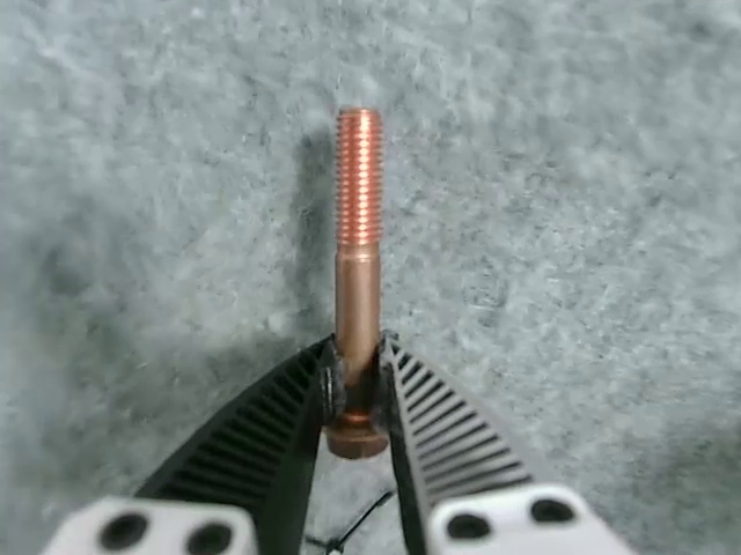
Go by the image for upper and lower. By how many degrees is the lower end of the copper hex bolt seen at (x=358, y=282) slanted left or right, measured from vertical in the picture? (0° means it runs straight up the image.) 0°
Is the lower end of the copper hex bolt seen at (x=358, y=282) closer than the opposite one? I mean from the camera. no
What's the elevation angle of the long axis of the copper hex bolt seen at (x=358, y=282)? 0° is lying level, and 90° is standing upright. 15°
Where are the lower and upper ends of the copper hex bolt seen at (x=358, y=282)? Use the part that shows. (x=357, y=458) and (x=359, y=108)
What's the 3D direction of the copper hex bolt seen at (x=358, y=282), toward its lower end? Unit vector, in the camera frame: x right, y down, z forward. x=-0.01, y=0.99, z=0.12
